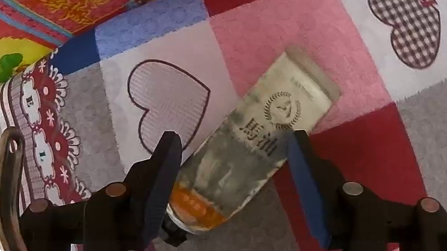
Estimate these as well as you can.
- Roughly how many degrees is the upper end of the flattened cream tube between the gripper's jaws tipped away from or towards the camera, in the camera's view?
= Away by 1 degree.
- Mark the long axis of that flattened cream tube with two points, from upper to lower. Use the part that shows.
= (314, 60) and (175, 225)
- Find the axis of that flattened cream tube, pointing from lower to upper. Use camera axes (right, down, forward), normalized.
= (0.65, -0.76, 0.02)
